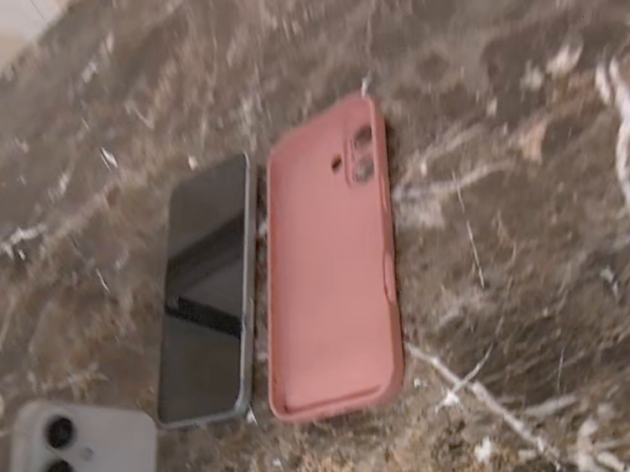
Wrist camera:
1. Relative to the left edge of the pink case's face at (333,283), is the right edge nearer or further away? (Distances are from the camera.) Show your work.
Normal (right, down, forward): x=-0.64, y=-0.39, z=-0.67
Result: Nearer
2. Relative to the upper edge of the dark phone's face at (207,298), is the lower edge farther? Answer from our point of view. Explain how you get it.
Normal (right, down, forward): x=-0.64, y=-0.38, z=-0.66
Result: No
